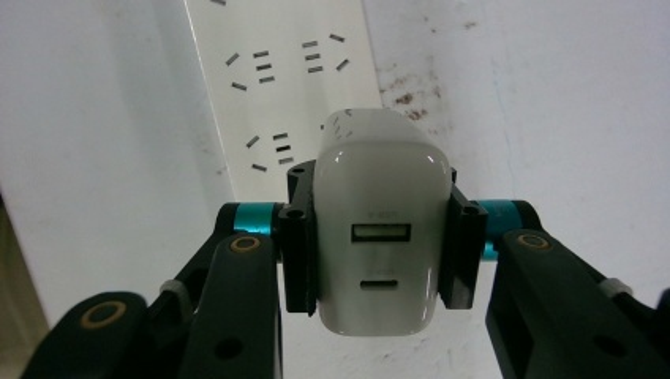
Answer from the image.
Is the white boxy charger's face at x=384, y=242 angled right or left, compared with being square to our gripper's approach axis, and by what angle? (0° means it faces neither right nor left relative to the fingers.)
1° right

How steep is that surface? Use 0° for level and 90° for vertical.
12°

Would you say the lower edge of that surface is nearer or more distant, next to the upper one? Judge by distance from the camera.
More distant

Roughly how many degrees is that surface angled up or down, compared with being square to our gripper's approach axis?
0°

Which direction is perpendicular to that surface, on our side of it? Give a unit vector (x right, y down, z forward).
x=0.02, y=0.31, z=-0.95

